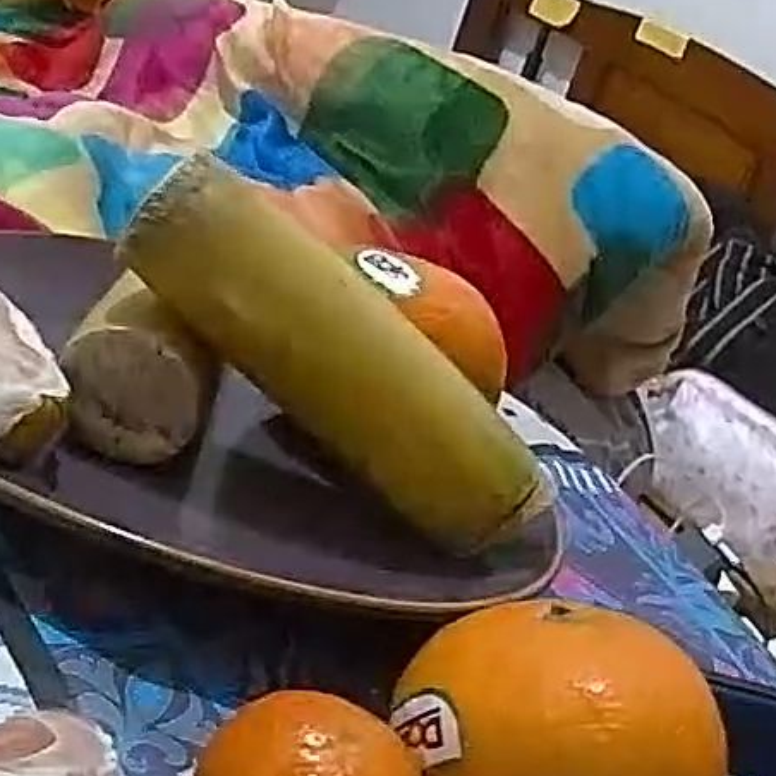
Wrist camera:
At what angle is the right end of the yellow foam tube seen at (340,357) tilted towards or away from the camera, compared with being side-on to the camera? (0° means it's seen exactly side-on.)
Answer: 2° away
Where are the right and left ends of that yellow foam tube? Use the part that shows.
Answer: (517,536) and (147,197)
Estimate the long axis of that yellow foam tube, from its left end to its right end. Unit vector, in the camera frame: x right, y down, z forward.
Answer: (0.73, 0.68, 0.09)
